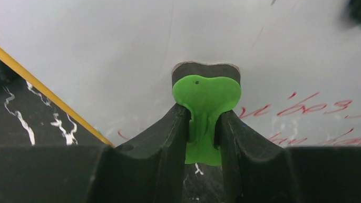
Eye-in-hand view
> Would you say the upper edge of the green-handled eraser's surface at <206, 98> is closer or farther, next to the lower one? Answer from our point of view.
Closer
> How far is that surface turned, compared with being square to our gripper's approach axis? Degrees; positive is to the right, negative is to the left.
0
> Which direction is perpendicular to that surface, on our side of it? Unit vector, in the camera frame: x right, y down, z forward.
[-0.09, 0.57, -0.82]
